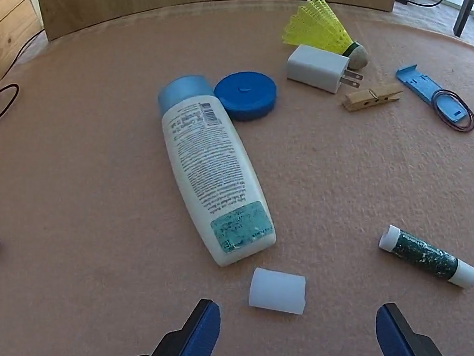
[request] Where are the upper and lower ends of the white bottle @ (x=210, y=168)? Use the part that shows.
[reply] (x=177, y=78) and (x=247, y=257)
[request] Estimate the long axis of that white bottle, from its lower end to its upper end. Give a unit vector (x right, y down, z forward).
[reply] [-0.36, -0.81, 0.46]
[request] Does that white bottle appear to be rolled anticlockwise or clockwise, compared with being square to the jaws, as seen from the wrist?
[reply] anticlockwise
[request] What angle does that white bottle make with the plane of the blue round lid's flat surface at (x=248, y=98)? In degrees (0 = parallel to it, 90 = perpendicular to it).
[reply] 3 degrees
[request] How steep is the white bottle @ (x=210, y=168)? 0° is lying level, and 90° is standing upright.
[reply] 5 degrees
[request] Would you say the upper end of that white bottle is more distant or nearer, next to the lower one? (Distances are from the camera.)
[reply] more distant
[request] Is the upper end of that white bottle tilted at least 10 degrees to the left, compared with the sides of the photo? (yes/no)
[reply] yes
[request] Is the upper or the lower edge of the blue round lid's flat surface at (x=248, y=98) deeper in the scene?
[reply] upper
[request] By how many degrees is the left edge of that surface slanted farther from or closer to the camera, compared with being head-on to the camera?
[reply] 2 degrees farther
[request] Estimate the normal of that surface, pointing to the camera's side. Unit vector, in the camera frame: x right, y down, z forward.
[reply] [-0.07, -0.52, -0.85]
